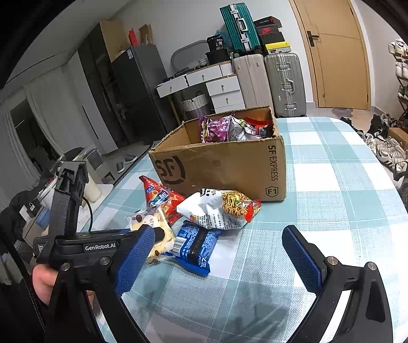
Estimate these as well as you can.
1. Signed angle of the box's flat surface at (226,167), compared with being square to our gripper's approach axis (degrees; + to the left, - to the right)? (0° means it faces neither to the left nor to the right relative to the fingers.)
16
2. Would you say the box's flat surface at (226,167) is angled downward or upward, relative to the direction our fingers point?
downward
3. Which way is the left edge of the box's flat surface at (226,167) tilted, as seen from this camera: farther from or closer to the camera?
farther from the camera
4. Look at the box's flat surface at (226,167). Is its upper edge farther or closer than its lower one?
closer
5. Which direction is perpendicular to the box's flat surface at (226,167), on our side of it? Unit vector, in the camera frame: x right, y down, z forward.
x=-0.32, y=0.59, z=-0.74
